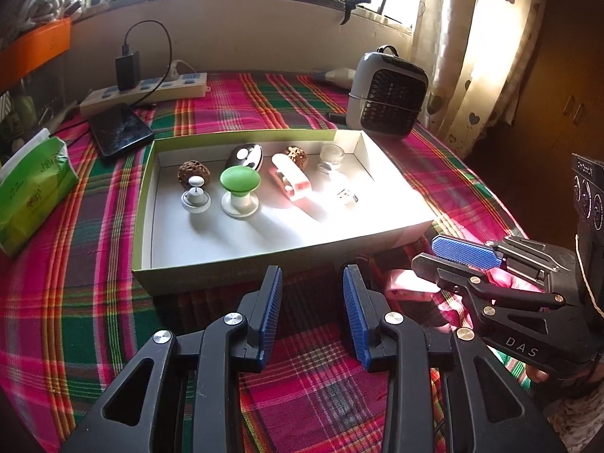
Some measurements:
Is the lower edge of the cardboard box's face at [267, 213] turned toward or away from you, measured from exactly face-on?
toward me
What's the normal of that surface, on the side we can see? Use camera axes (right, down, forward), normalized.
x=0.19, y=-0.61, z=-0.77
